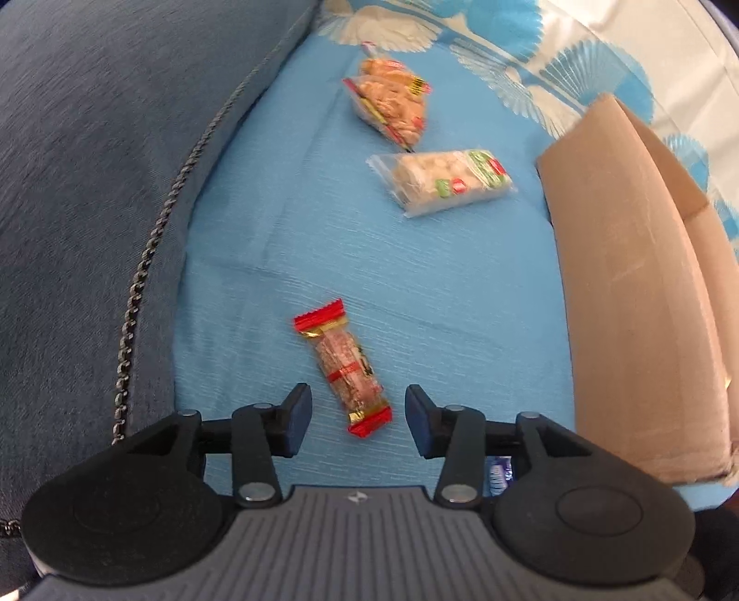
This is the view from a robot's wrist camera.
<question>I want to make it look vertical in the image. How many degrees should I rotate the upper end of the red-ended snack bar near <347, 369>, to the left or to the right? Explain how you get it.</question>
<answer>Ends: upper <317, 307>; lower <377, 430>
Result: Turn it 26° right</answer>
